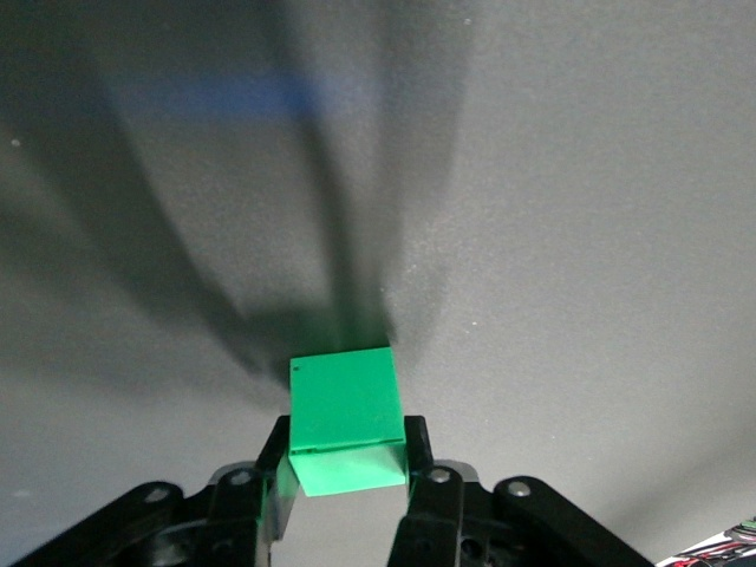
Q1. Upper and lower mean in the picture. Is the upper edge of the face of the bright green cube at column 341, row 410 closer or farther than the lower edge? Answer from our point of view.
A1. Farther

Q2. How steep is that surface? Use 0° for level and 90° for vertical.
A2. 89 degrees

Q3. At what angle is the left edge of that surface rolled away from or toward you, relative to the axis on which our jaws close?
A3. Away from me by 1 degree

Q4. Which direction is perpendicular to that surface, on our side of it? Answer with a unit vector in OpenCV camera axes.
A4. x=-0.04, y=-0.69, z=-0.72

